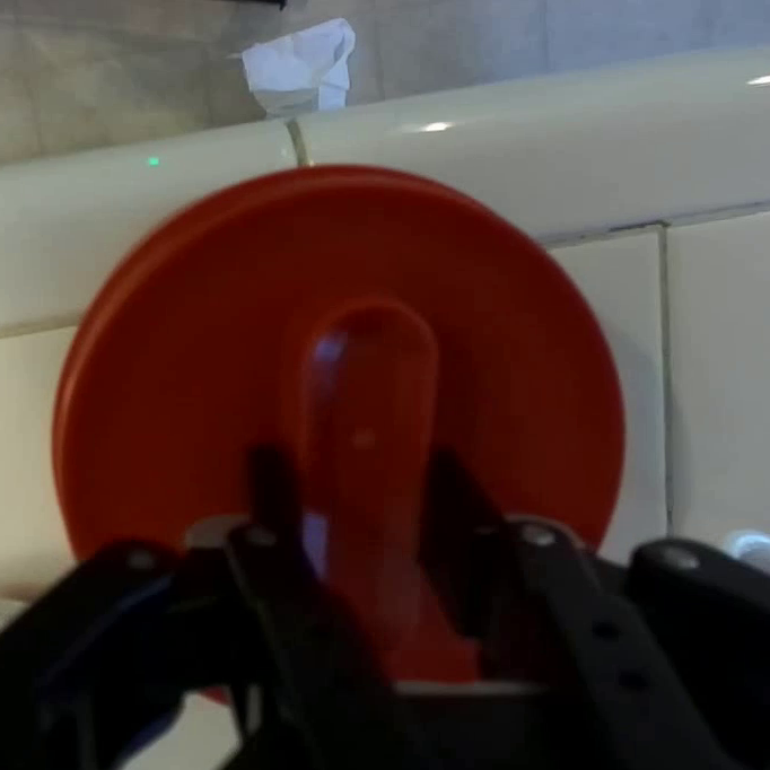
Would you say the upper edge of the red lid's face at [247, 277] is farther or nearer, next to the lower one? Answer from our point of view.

nearer

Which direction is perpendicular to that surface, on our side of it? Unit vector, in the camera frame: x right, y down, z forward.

(0.26, 0.29, -0.92)

